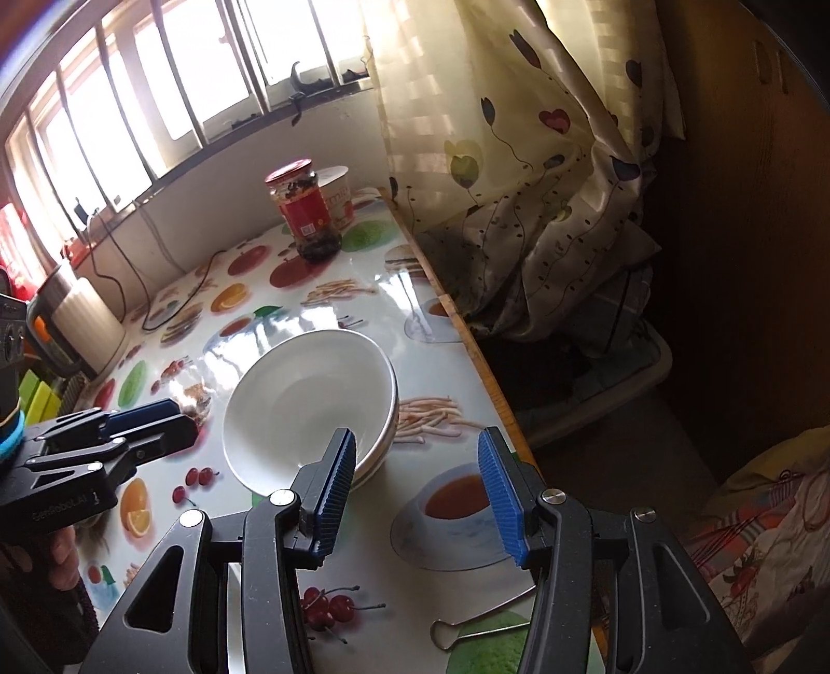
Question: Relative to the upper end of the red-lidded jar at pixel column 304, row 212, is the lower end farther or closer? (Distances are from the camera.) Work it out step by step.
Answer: Ends: lower column 324, row 260; upper column 286, row 165
Axis, upper to lower (right, down, forward): (0.19, 0.69, 0.70)
Result: Farther

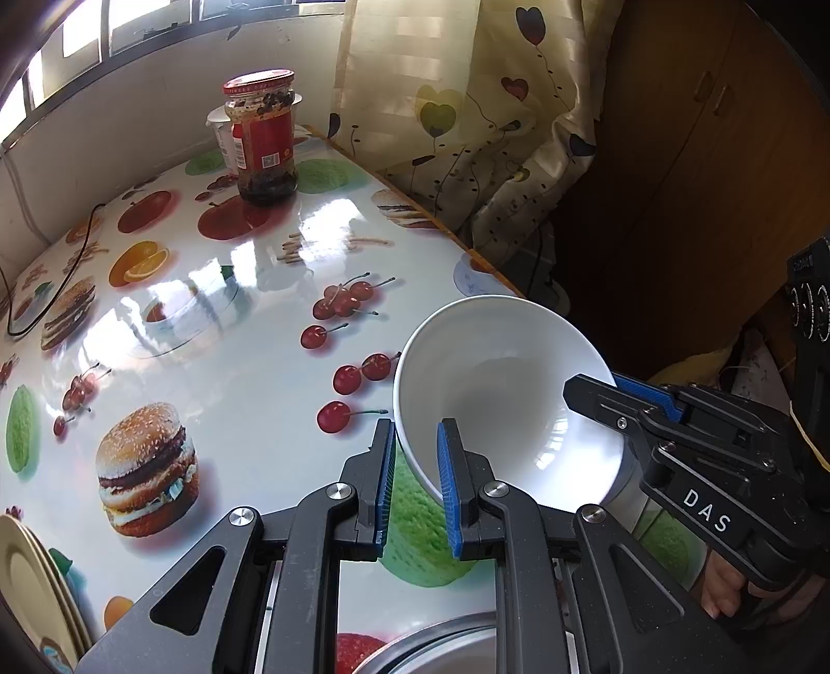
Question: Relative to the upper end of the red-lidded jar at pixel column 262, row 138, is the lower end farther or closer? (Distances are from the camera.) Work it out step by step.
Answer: Ends: lower column 268, row 205; upper column 262, row 71
Axis, upper to lower (right, down, forward): (-0.19, 0.56, 0.80)
Result: Farther

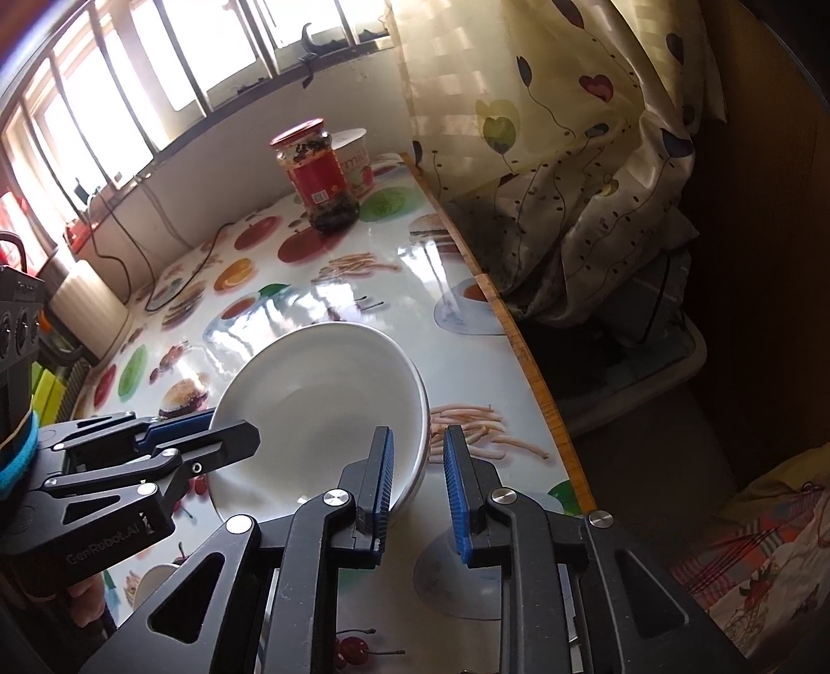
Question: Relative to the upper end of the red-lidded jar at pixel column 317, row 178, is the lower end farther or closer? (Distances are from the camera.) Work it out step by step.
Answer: Ends: lower column 342, row 229; upper column 292, row 127
Axis, upper to lower (right, down, forward): (0.27, 0.62, 0.74)
Result: Farther

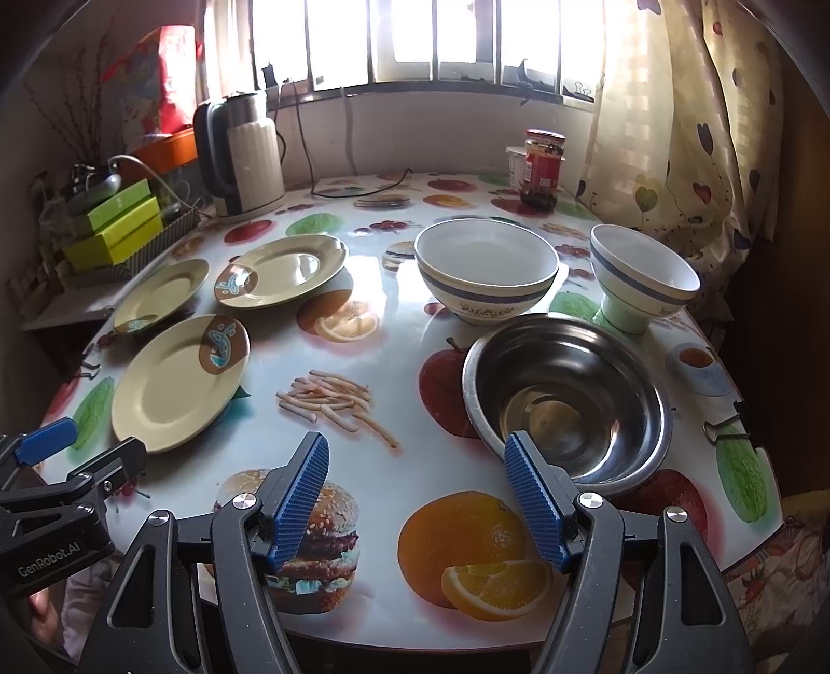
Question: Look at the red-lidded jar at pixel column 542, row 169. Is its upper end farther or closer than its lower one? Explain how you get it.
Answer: Ends: upper column 548, row 130; lower column 535, row 209
Axis, lower to upper (right, down, forward): (0.02, -0.74, -0.67)
Result: Closer

